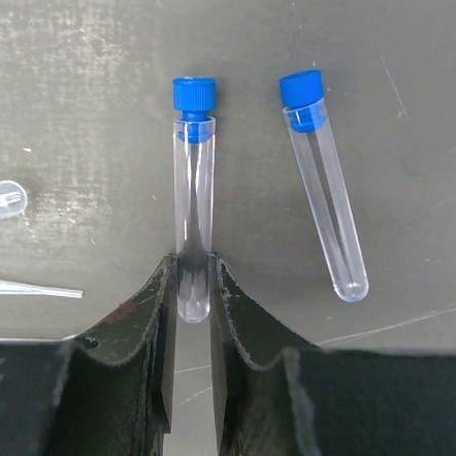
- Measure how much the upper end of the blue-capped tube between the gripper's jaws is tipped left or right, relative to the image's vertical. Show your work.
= Ends: upper (x=196, y=77); lower (x=193, y=322)
Result: 1° right
